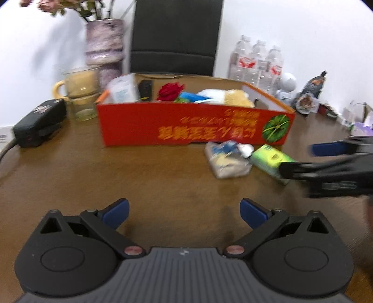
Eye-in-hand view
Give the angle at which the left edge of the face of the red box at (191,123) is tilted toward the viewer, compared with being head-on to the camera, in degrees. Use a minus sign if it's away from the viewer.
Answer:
12
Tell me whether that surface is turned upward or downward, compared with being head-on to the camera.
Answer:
Down
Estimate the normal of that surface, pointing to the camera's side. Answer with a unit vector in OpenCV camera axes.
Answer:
[0.16, 0.63, -0.76]
